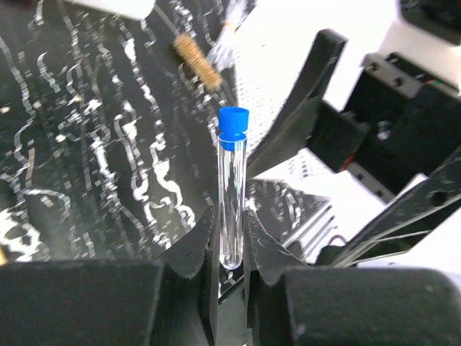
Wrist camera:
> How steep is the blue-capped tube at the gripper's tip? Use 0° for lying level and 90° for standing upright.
30 degrees
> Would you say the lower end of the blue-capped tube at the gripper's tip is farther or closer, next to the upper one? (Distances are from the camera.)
farther
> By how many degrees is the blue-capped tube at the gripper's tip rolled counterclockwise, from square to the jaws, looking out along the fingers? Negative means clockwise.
-1
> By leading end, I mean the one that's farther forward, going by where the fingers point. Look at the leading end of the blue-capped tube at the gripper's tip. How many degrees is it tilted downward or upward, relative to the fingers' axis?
up by 73 degrees
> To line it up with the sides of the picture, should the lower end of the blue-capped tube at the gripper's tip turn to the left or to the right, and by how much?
turn it right by 1 degree
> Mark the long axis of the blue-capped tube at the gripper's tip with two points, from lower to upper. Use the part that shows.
(x=231, y=269) and (x=233, y=107)
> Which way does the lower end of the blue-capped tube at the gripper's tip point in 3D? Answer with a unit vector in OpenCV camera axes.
(-0.01, 0.86, 0.51)
